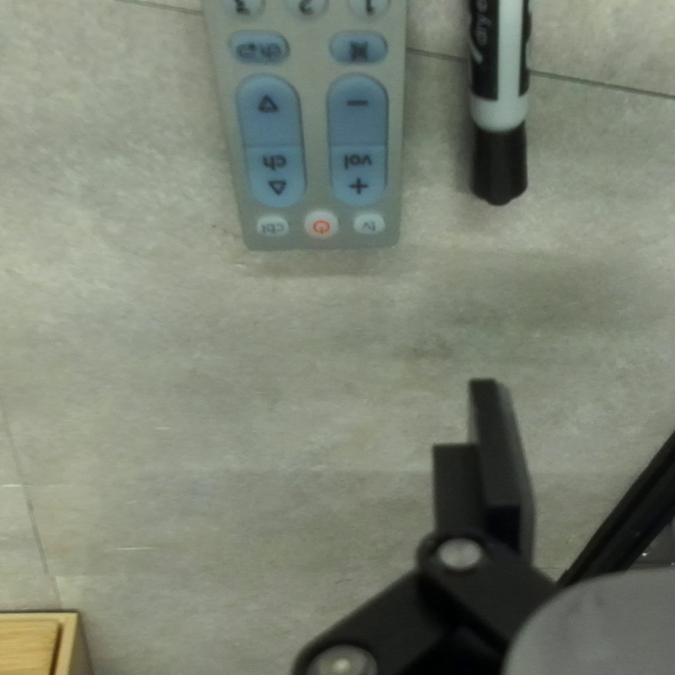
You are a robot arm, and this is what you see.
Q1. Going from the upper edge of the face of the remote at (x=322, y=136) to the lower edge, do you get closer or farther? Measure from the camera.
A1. Farther

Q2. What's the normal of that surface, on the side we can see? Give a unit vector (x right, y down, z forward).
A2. x=0.02, y=0.76, z=-0.65

